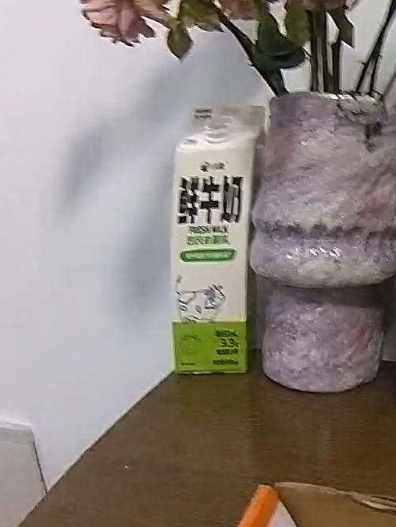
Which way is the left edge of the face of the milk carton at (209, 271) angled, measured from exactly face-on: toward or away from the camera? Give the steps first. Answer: Normal (right, down, forward): (-0.25, 0.18, -0.95)
Result: Away
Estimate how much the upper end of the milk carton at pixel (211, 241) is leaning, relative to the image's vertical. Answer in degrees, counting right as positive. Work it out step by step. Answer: Ends: upper (222, 108); lower (214, 374)
Result: 2
